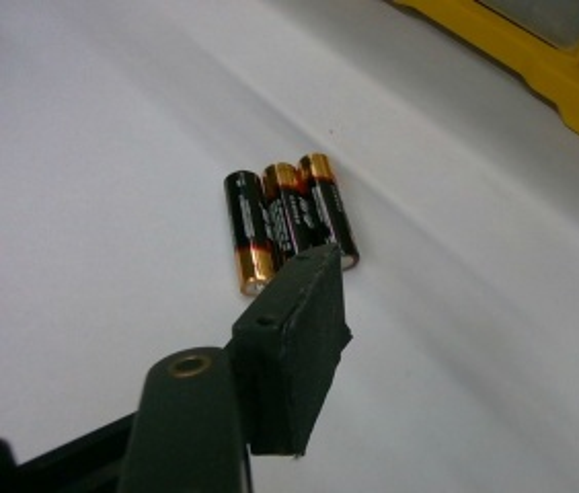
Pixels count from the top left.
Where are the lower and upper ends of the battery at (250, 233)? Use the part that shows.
(261, 293) and (240, 171)

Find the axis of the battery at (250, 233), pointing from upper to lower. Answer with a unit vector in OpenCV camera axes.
(0.17, 0.84, -0.52)

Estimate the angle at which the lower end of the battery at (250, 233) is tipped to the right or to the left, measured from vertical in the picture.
To the right by 10 deg

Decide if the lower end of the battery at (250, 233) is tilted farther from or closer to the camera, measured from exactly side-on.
Closer to the camera

